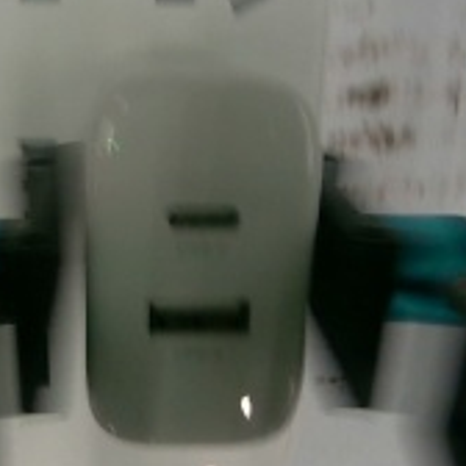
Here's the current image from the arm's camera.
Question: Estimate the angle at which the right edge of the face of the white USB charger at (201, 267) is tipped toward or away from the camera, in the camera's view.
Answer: 7 deg away

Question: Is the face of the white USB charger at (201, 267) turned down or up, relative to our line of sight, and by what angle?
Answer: 17 deg down

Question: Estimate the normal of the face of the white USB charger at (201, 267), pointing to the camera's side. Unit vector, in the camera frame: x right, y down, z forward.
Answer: [0.16, 0.23, -0.96]

